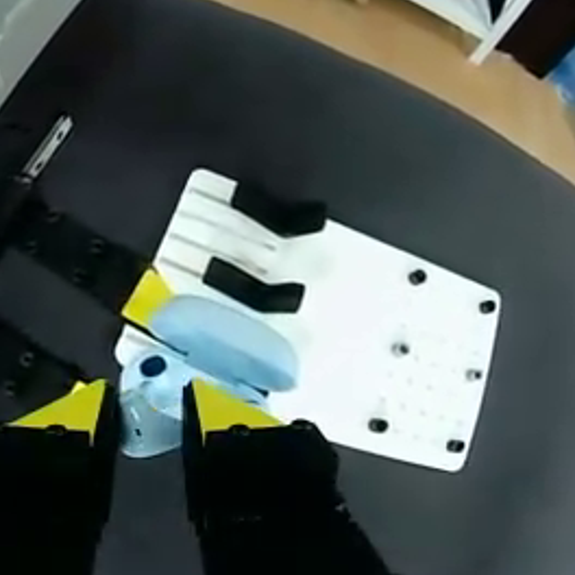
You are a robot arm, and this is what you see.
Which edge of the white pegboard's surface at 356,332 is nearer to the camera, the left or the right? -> left
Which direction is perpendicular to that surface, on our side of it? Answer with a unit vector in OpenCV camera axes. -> (0.29, -0.21, -0.93)
